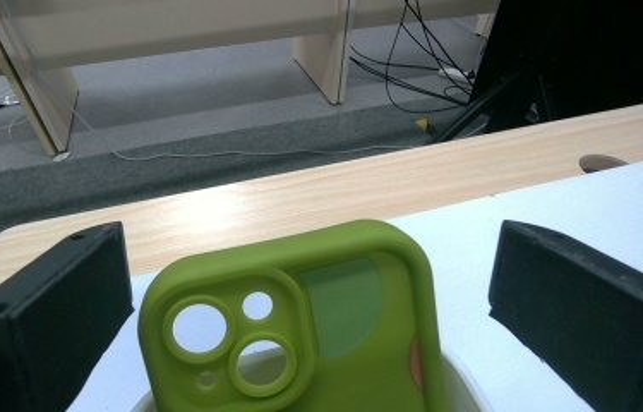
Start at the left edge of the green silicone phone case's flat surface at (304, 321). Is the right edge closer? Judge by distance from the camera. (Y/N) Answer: N
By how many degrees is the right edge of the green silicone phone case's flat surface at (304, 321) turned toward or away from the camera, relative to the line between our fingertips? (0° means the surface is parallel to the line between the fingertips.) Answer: 8 degrees away from the camera
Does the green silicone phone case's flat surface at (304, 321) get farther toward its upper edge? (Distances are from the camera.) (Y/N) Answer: N
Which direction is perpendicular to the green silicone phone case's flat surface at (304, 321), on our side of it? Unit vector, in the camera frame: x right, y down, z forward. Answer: (0.25, 0.13, -0.96)
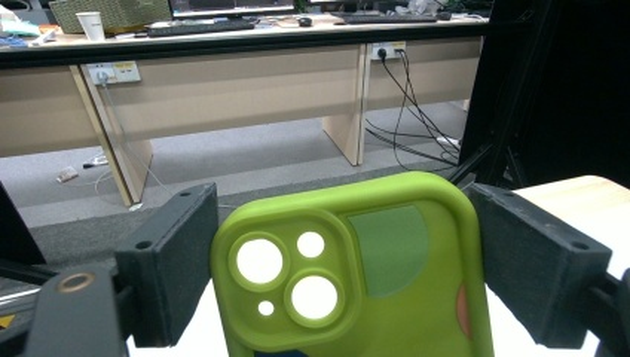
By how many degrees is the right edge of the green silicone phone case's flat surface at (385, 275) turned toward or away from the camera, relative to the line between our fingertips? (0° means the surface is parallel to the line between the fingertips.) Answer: 0 degrees
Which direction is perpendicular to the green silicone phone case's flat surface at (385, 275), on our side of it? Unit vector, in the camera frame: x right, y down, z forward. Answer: (0.01, 0.08, -1.00)
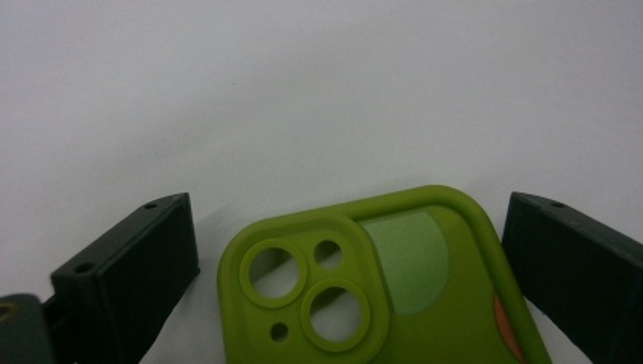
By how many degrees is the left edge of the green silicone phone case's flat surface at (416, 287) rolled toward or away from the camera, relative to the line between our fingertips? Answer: 2 degrees toward the camera
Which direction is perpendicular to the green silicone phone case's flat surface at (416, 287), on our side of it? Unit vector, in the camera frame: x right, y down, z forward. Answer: (0.05, -0.38, -0.93)
